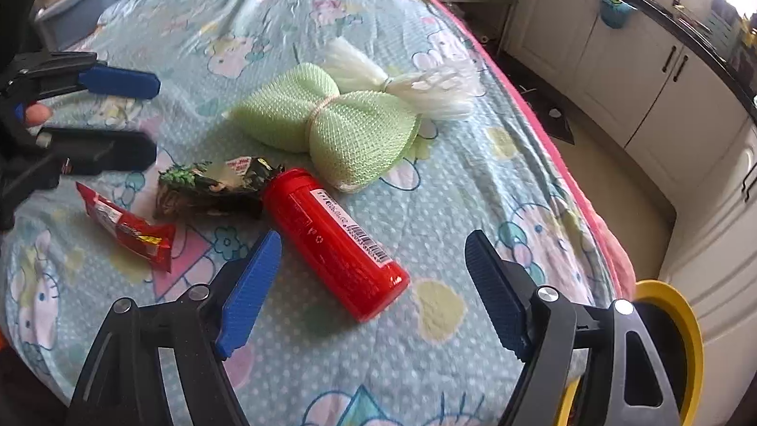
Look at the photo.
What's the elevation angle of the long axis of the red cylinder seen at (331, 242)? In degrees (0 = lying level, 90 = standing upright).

0 degrees

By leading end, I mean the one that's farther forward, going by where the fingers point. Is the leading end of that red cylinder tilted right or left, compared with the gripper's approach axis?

left

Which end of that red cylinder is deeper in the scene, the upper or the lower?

upper

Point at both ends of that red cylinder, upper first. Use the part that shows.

(275, 177) and (390, 302)

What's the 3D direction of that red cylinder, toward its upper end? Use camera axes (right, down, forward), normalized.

[-0.69, -0.65, 0.30]

